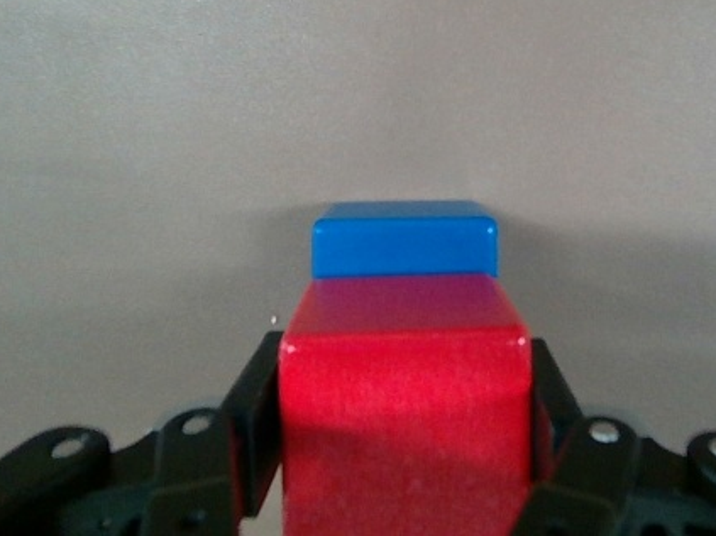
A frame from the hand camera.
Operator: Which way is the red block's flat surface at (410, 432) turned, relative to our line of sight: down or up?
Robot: Down.
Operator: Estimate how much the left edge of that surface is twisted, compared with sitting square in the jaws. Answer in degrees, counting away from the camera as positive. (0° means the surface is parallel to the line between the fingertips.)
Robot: -4
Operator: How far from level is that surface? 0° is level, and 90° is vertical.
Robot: 0 degrees.
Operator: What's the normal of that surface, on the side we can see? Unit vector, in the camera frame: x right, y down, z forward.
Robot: (-0.07, 0.21, -0.98)
